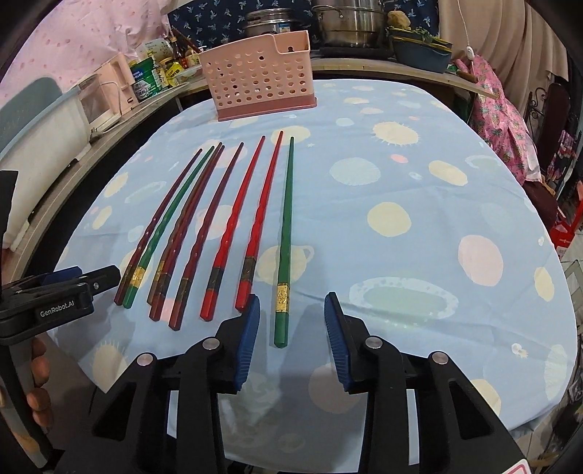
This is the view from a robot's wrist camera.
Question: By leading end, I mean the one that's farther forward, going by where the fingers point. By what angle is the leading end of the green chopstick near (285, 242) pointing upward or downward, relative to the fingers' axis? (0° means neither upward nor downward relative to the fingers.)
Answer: up by 38 degrees

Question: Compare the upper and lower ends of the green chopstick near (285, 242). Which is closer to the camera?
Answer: lower

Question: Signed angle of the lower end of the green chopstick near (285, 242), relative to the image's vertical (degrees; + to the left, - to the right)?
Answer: 3

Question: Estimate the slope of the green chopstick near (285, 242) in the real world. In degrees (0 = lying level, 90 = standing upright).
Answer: 1 degree

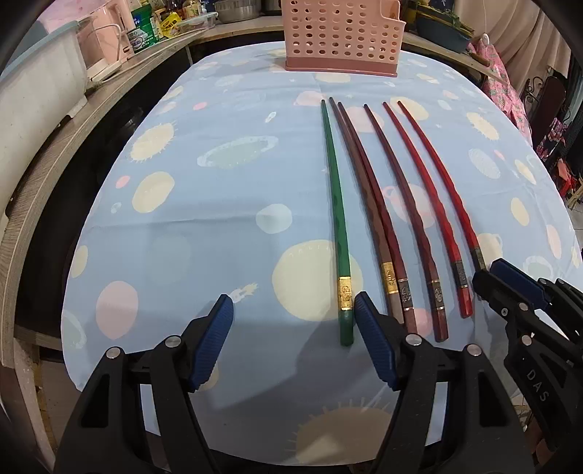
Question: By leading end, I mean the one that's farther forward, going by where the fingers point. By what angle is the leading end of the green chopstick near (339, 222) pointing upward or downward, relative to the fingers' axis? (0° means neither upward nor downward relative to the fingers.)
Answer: up by 47 degrees

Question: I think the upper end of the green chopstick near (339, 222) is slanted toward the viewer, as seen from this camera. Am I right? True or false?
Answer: false

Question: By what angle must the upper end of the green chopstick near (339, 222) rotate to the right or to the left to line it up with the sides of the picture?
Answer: turn it right by 6 degrees

